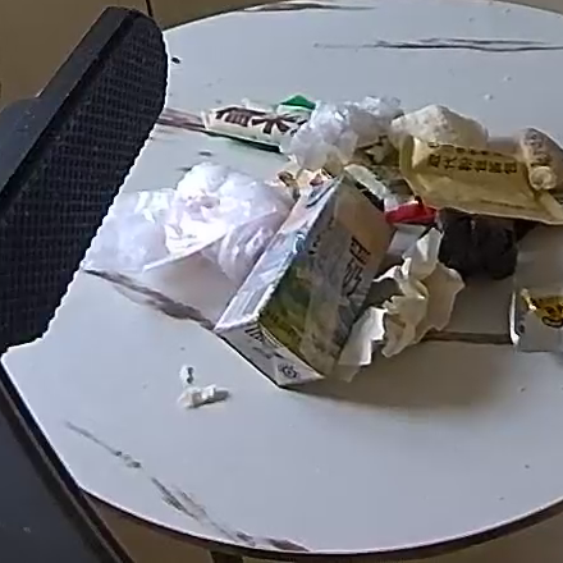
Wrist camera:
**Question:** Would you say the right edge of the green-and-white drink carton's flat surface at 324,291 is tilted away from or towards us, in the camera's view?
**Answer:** away

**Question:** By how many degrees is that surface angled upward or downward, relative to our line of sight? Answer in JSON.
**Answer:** {"direction": "up", "degrees": 14}

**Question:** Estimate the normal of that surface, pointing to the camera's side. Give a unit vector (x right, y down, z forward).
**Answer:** (0.61, -0.18, -0.77)

